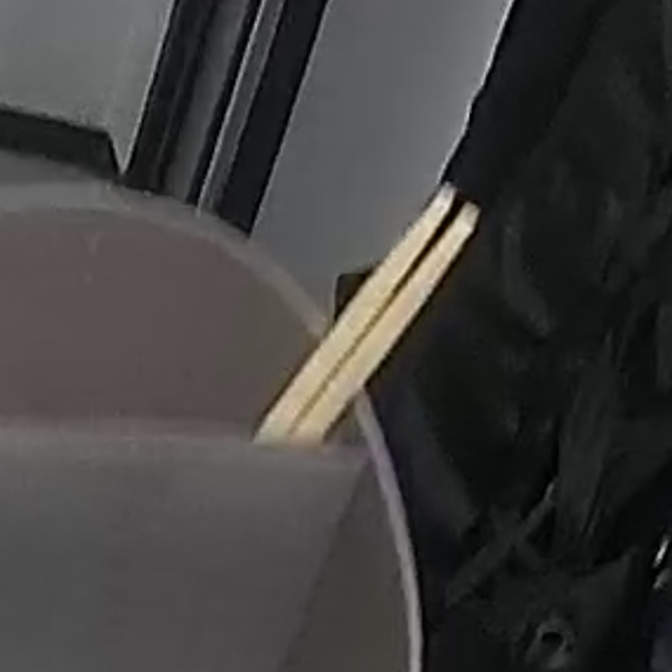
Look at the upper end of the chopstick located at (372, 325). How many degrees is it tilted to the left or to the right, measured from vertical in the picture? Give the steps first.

Ends: upper (465, 199); lower (277, 450)
Result: 37 degrees right

